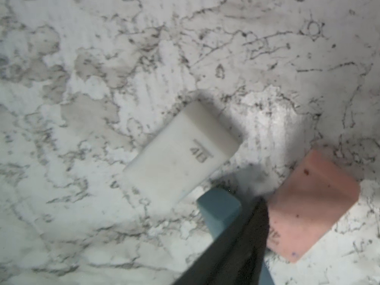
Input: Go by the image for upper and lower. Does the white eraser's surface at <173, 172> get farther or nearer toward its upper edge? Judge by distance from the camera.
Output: Nearer
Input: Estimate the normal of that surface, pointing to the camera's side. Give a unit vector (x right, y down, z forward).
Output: (-0.53, 0.52, -0.67)
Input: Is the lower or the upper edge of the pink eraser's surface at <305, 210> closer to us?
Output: The upper edge
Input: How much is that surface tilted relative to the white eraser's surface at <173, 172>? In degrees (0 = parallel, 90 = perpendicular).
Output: 1°
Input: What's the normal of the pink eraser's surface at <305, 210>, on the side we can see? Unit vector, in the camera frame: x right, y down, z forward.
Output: (-0.51, 0.53, -0.68)
